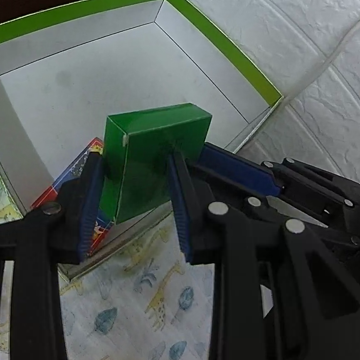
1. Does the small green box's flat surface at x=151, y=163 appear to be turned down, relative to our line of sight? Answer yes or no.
Yes
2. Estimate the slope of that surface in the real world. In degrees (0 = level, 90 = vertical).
55°
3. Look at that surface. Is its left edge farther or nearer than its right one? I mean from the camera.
Nearer
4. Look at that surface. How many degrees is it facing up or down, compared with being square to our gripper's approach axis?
Down by 7°
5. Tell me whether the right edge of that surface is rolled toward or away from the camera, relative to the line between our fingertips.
Away
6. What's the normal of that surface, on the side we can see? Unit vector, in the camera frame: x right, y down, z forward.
x=0.69, y=0.52, z=-0.51
